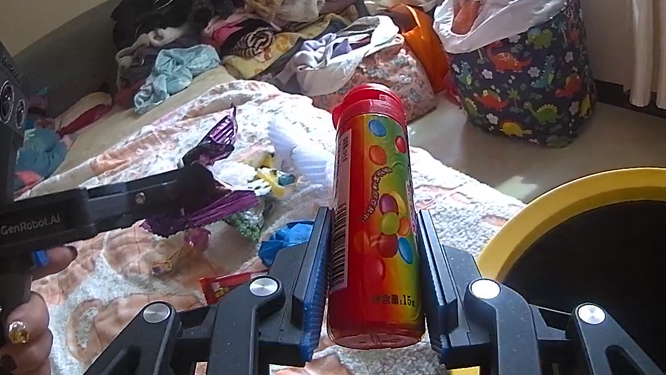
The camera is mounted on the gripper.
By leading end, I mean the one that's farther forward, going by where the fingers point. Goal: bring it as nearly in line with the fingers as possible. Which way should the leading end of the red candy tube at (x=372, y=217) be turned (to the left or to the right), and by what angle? turn it right by 1°
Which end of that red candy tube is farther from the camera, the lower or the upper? upper
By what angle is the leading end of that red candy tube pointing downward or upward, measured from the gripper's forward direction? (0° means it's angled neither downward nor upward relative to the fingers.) up by 35°
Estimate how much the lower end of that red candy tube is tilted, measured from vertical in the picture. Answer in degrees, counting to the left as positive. 0
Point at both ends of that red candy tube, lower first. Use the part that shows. (x=373, y=349) and (x=371, y=84)
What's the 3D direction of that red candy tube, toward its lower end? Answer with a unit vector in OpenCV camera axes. (-0.06, 0.85, -0.52)
